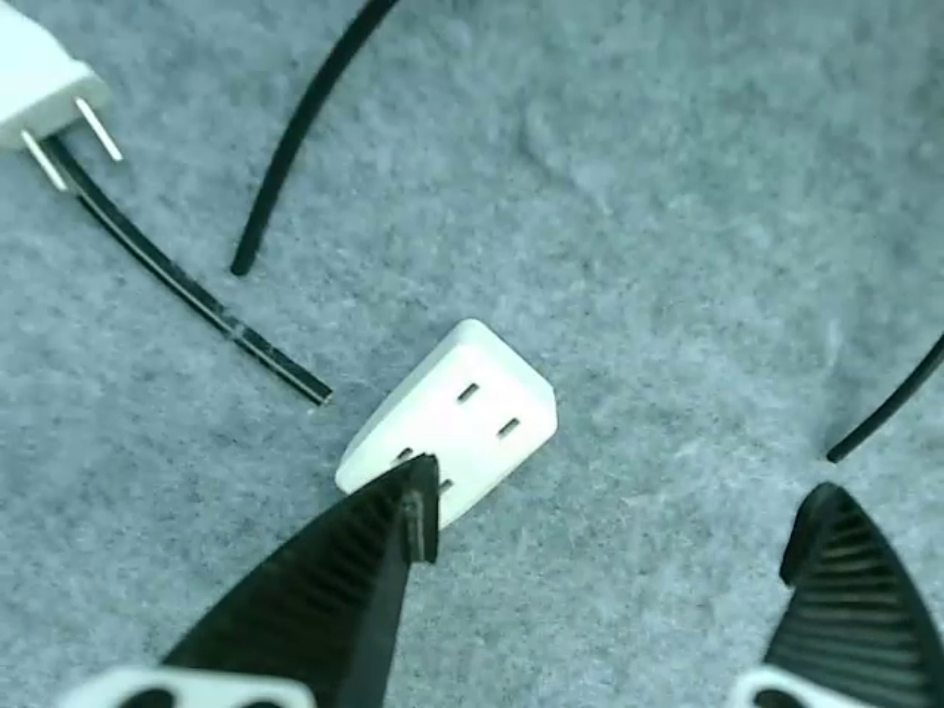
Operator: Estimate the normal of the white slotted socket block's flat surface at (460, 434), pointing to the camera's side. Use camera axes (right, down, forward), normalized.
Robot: x=-0.04, y=0.39, z=-0.92
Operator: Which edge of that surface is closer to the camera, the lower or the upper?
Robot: the upper edge
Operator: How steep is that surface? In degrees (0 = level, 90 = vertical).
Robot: 2°
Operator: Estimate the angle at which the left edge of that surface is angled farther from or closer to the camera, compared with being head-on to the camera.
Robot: 4° farther from the camera
